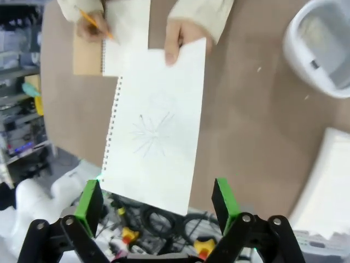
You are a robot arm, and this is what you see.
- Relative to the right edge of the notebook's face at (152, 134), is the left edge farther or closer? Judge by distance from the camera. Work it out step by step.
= Normal (right, down, forward): x=-0.36, y=-0.22, z=-0.91
Result: farther
